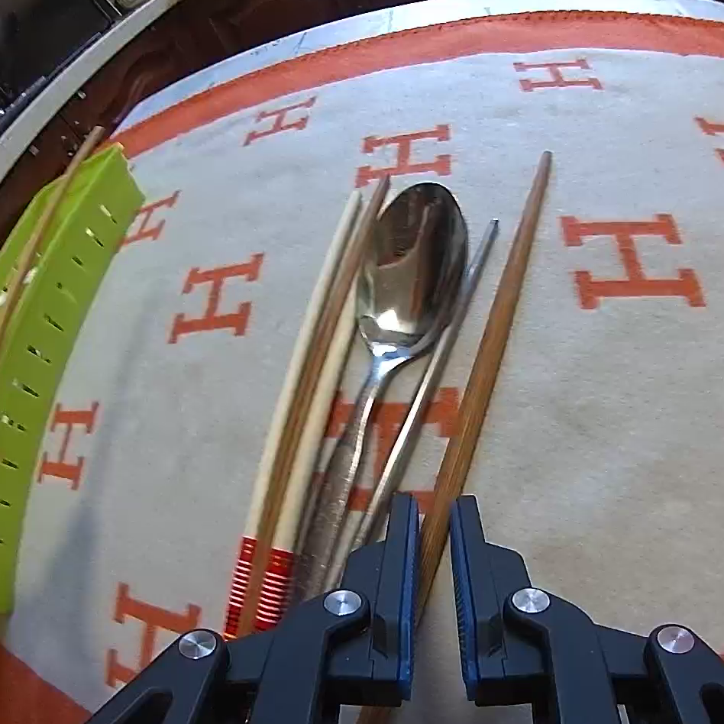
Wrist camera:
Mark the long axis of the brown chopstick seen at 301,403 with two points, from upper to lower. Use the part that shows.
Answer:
383,176 and 241,636
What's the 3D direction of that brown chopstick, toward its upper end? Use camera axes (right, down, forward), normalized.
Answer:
(0.25, -0.87, 0.43)
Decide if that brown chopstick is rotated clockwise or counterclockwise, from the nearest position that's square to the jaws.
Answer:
CW
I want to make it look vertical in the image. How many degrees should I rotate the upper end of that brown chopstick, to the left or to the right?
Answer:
Turn it left by 17 degrees
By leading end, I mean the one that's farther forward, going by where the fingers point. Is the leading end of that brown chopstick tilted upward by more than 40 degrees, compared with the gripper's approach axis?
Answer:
Yes
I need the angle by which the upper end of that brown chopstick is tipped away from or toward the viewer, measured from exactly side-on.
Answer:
Away by 24 degrees
